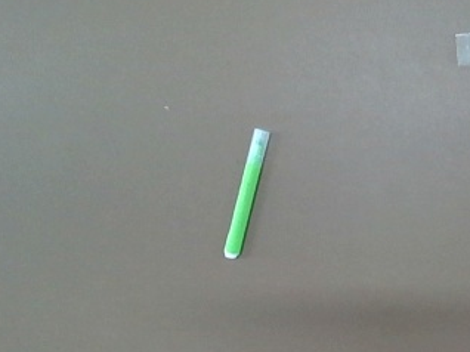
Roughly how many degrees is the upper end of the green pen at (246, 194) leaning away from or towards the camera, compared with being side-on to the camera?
Towards by 6°
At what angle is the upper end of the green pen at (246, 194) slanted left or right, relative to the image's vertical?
Right by 14°
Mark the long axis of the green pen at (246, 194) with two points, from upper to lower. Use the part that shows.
(262, 129) and (230, 259)
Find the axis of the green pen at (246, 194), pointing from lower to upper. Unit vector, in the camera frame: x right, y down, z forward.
(0.24, -0.97, -0.08)
